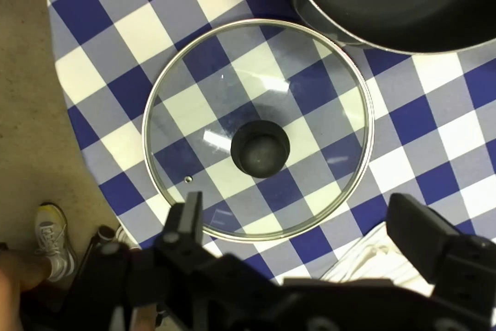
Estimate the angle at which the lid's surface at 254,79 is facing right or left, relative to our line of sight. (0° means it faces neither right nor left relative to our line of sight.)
Right by 5 degrees.
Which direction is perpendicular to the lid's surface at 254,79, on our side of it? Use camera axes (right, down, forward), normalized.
x=0.07, y=0.35, z=-0.93
